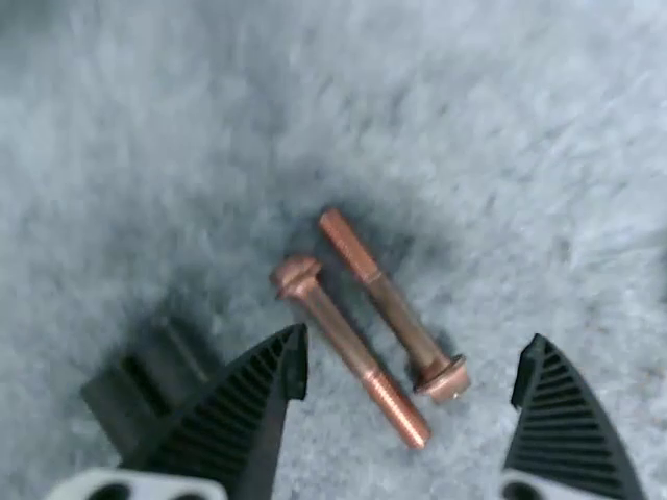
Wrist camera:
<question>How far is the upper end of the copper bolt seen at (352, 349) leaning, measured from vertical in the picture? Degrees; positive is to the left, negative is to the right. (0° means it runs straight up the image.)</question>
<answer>37</answer>
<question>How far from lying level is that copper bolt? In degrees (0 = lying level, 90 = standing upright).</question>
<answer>3 deg</answer>
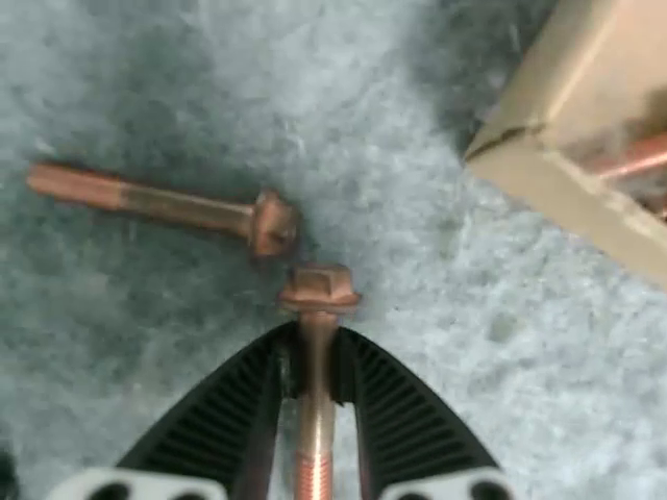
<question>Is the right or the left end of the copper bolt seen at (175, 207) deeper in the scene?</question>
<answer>the left end</answer>
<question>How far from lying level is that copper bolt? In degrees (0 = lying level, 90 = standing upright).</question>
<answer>5 deg</answer>
